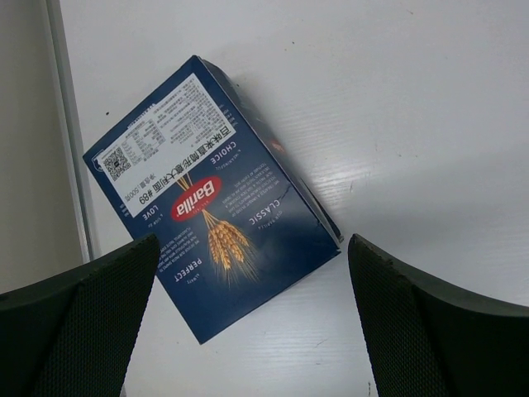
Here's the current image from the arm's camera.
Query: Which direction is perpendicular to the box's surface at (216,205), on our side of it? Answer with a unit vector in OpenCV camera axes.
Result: x=-0.24, y=-0.02, z=-0.97
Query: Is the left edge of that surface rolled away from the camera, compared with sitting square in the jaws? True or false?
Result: true
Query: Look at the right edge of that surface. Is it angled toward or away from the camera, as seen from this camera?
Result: toward the camera
